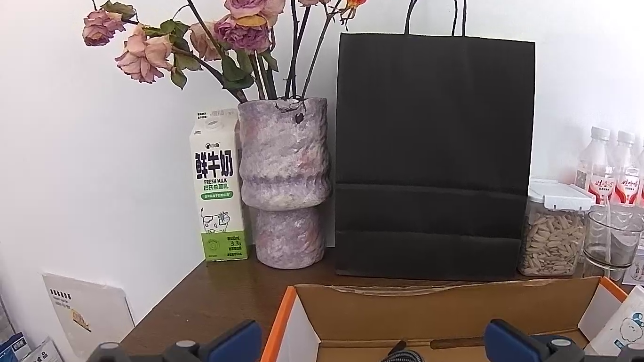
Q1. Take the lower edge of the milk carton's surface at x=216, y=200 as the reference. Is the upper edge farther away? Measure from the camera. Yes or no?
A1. no

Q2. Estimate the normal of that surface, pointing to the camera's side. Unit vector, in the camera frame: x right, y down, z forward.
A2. x=0.03, y=0.19, z=-0.98

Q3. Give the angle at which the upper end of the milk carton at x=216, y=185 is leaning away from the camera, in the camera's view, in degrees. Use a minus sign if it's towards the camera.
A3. -10

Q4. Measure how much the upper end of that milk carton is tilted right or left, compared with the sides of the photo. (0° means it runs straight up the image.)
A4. left by 6°

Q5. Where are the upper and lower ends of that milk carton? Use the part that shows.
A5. x=210, y=110 and x=227, y=261

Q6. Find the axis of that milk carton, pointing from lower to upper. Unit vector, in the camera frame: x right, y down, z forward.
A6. x=-0.05, y=-0.98, z=-0.18

